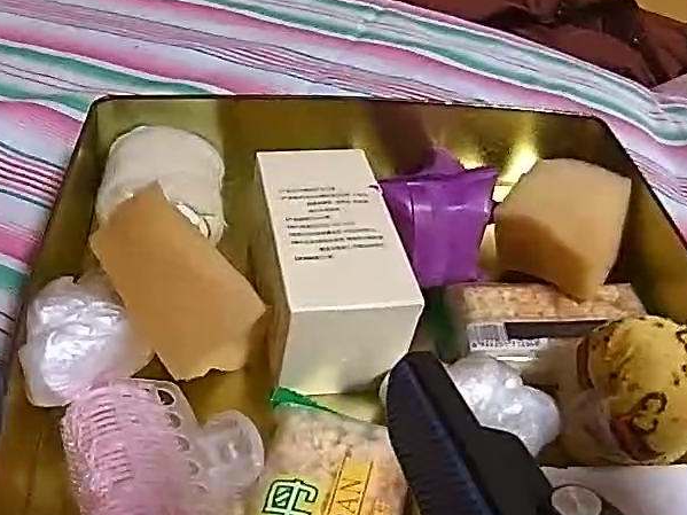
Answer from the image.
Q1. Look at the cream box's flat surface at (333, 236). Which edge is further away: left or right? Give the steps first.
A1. Normal (right, down, forward): [0.14, -0.73, -0.67]
Result: right

